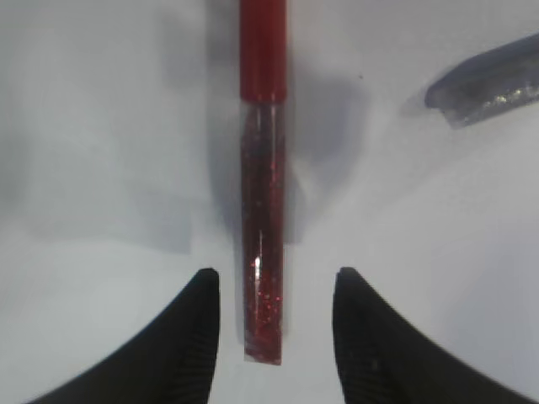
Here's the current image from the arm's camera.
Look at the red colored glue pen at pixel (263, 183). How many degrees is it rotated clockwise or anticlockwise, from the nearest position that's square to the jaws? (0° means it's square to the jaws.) 0 degrees
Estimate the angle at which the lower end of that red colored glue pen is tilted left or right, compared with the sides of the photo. 0 degrees
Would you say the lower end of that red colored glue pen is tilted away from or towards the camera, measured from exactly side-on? away from the camera
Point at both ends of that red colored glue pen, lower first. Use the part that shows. (263, 364) and (262, 0)
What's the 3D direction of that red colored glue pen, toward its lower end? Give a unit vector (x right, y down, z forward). [0.00, 0.93, 0.37]
